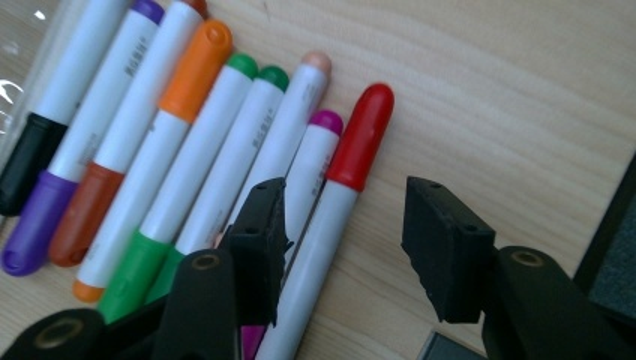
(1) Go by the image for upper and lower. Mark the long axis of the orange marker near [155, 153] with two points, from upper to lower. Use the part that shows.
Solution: [220, 22] and [84, 300]
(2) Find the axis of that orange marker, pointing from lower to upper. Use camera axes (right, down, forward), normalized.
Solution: x=0.41, y=-0.91, z=0.07
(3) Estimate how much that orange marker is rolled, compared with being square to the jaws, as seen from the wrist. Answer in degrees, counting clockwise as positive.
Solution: 26
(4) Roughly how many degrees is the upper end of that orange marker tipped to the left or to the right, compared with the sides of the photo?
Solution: to the right by 26°
